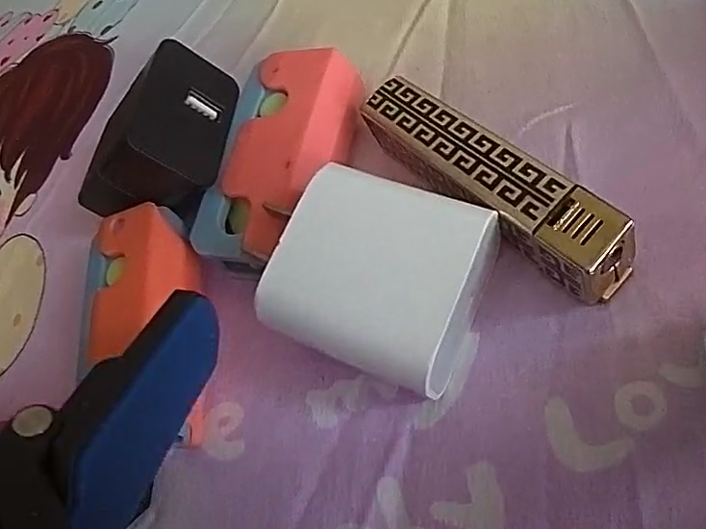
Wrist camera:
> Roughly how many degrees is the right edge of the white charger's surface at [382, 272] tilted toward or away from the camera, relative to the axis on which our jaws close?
toward by 7°
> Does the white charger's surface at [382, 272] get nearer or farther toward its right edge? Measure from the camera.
nearer
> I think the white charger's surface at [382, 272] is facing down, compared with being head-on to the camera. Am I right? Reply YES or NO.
NO
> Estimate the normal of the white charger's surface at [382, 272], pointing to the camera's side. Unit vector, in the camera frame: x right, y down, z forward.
x=-0.27, y=-0.32, z=-0.91
